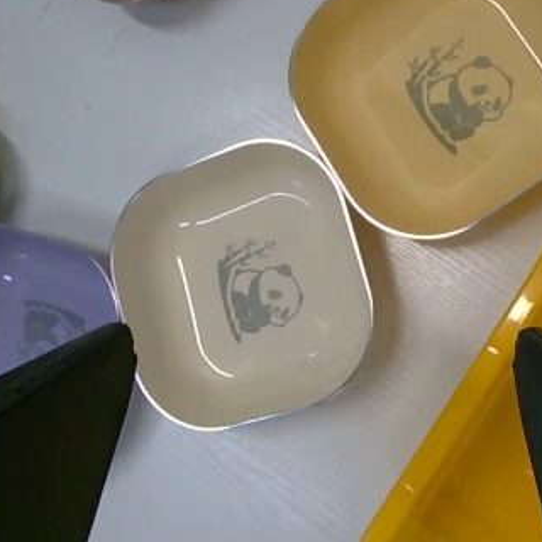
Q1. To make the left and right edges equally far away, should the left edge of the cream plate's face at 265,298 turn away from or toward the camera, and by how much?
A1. Turn it 24° toward the camera.

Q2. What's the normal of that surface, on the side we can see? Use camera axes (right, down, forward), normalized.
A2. [-0.40, -0.04, -0.92]

